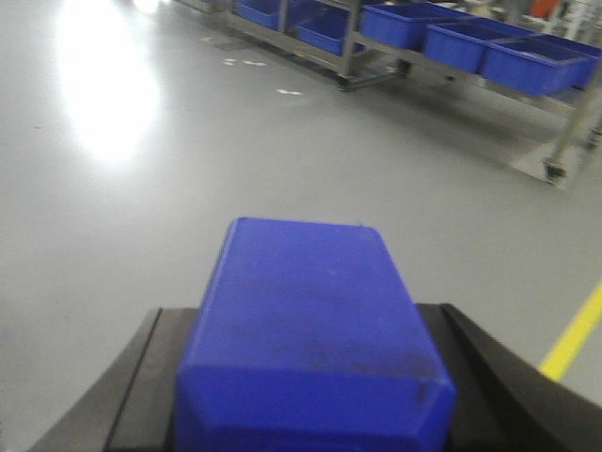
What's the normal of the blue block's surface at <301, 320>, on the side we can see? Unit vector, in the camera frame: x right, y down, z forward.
[0.08, -0.90, -0.43]
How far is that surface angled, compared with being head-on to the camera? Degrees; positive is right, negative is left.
7
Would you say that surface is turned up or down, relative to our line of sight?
up
